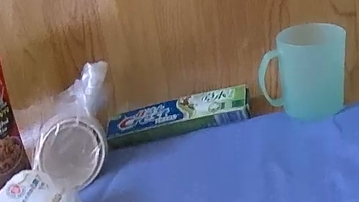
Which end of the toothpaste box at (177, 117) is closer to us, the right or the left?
Right
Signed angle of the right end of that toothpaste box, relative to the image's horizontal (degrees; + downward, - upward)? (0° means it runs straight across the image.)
-14
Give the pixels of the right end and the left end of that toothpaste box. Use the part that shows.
(249, 101) and (106, 136)
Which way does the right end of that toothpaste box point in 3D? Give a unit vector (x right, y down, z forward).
(0.94, -0.19, -0.28)
